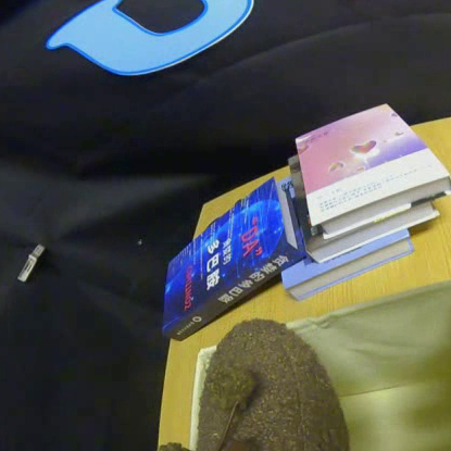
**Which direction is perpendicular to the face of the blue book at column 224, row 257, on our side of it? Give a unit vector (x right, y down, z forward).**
[-0.75, -0.50, -0.43]

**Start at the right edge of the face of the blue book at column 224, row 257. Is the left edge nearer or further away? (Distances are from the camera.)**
further away

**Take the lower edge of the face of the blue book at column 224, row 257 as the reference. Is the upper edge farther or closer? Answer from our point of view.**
farther

